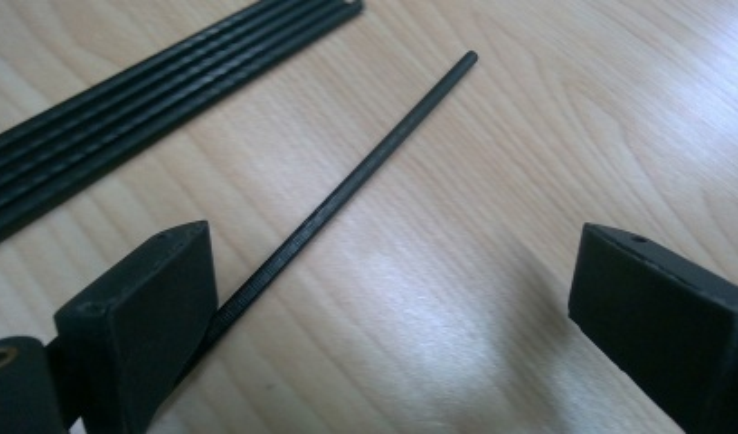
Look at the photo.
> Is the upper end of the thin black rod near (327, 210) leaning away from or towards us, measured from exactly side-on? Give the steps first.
Ends: upper (475, 54); lower (173, 373)
Axis, lower to upper (right, down, forward): x=0.63, y=-0.70, z=0.33
Result: away
